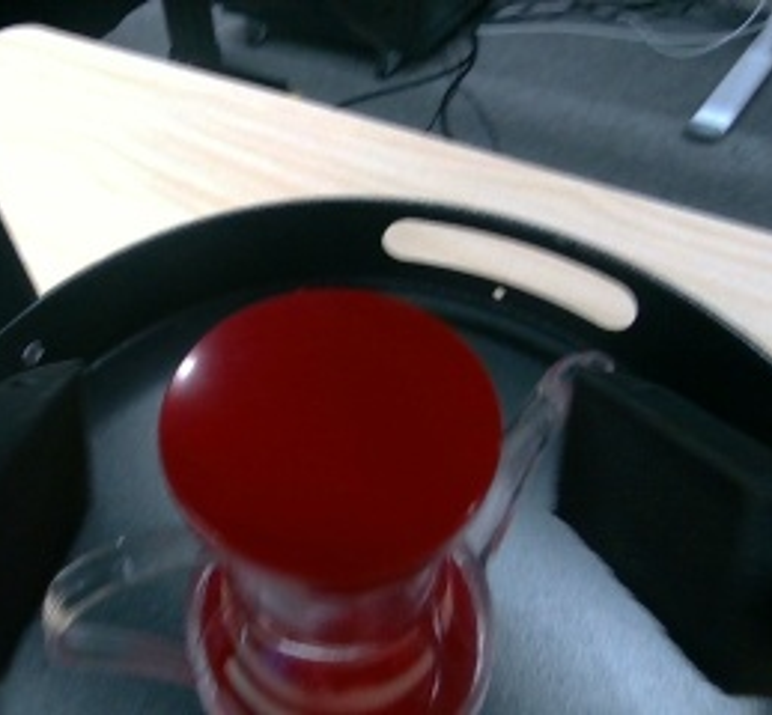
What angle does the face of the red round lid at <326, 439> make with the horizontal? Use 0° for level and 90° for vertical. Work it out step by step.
Normal (right, down, forward): x=0.06, y=-0.59, z=-0.81
Up: x=0.05, y=-0.64, z=-0.76
Result: 4°.
